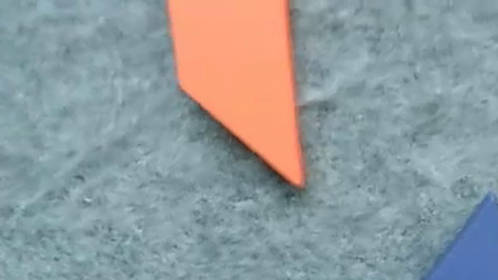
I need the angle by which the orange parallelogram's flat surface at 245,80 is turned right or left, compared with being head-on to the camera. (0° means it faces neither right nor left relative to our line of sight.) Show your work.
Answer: Normal (right, down, forward): [-0.22, -0.08, -0.97]
Result: Left by 13°.
